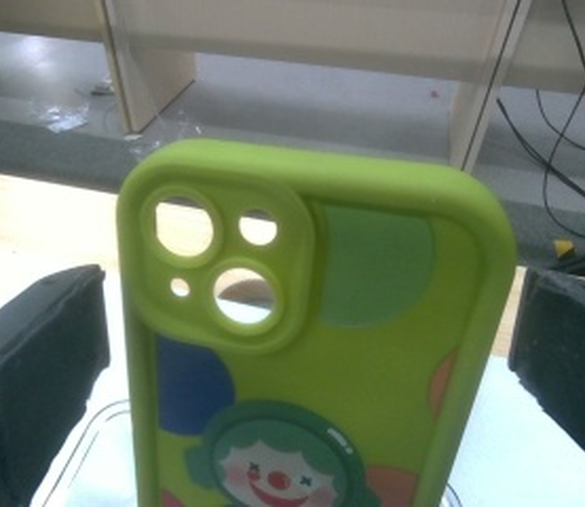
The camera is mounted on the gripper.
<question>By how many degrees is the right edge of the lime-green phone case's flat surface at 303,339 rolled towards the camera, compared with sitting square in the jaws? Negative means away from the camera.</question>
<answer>11</answer>
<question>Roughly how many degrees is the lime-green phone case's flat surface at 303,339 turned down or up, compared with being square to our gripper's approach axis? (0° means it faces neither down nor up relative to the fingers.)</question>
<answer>Down by 6°</answer>
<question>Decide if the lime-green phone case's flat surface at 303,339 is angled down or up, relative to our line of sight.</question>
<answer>Down</answer>
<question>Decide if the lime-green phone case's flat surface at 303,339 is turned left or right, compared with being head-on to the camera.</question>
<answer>Left</answer>
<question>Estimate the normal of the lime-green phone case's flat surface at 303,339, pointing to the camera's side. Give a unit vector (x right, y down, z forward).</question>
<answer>[-0.14, 0.39, -0.91]</answer>
